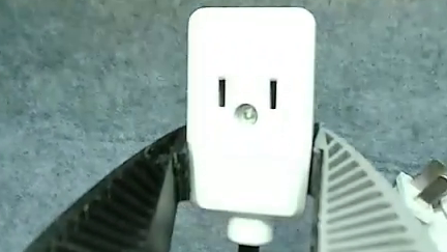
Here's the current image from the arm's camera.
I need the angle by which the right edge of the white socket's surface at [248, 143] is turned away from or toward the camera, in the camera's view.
toward the camera by 8 degrees
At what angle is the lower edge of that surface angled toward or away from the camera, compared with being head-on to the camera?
away from the camera by 4 degrees
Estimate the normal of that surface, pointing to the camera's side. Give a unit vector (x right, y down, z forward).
x=-0.19, y=0.03, z=-0.98
